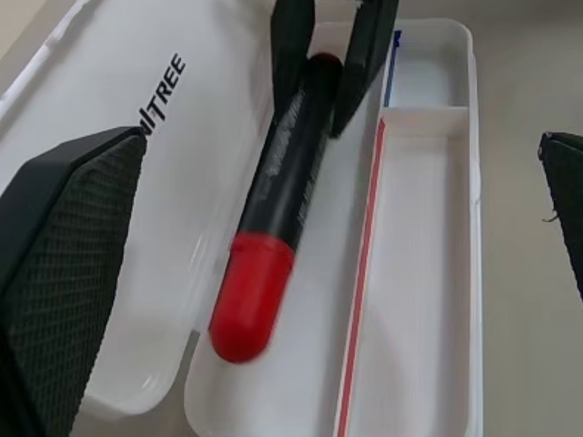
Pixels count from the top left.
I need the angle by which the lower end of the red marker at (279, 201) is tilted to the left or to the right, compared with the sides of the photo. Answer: To the left by 18 degrees.
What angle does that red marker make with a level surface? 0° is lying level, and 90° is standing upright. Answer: 0 degrees.
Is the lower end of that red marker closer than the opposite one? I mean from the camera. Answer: Yes.
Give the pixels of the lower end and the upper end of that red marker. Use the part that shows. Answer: (226, 360) and (328, 54)
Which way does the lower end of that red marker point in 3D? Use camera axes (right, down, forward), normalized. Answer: (-0.25, 0.80, -0.54)
